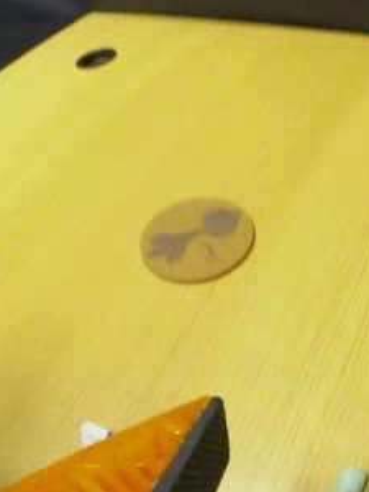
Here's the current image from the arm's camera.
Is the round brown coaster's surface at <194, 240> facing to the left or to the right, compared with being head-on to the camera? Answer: Left.
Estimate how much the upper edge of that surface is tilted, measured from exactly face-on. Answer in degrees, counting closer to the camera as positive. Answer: -43
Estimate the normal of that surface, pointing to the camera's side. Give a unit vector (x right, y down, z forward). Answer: (-0.22, -0.65, -0.73)
